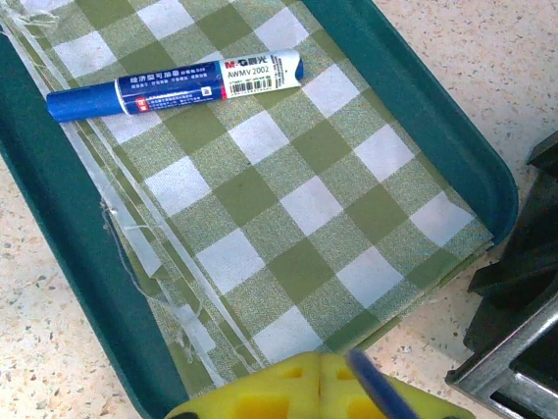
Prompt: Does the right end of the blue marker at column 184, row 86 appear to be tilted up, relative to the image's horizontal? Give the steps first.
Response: Ends: right column 303, row 66; left column 48, row 110
Result: yes

